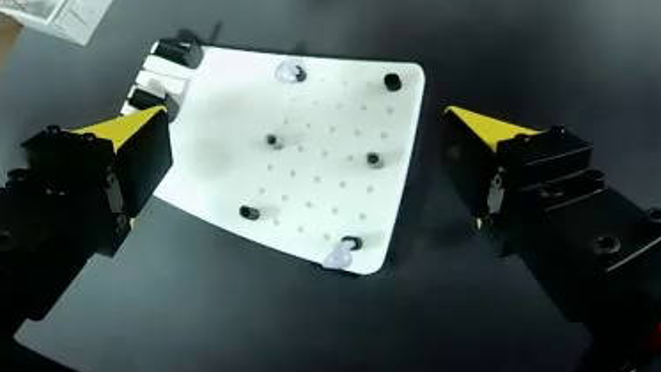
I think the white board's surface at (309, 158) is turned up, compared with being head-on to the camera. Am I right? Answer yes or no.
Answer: yes
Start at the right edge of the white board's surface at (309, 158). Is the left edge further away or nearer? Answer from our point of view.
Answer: further away
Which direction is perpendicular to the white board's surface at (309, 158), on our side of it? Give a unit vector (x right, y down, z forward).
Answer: [-0.33, -0.20, -0.92]
